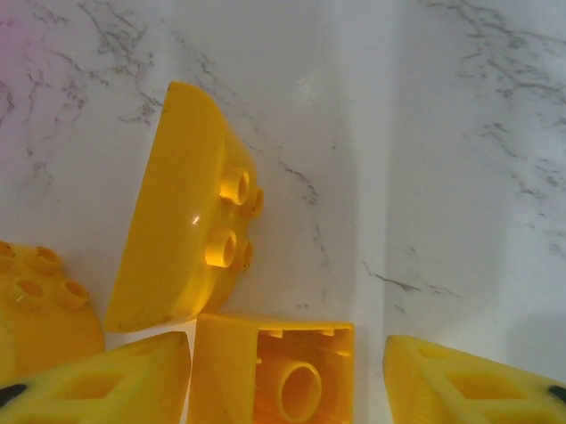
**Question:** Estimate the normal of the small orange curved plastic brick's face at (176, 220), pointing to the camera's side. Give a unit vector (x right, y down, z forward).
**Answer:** [-0.19, -0.23, -0.96]

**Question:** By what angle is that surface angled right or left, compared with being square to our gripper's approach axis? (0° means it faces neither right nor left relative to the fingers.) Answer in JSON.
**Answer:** {"direction": "left", "degrees": 13}

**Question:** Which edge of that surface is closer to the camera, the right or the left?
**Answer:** Right.

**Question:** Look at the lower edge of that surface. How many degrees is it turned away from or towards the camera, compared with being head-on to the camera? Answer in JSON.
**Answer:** {"direction": "towards", "degrees": 13}

